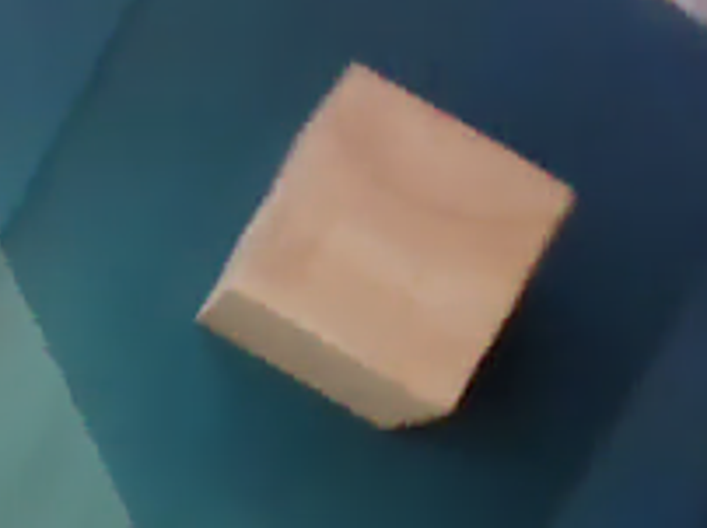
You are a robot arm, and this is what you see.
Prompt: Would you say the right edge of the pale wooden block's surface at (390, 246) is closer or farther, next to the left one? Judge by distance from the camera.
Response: farther

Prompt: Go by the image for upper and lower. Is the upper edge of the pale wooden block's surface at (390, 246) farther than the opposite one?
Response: yes

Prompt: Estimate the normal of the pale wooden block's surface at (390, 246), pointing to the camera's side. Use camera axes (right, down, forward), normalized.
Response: x=0.20, y=-0.18, z=-0.96

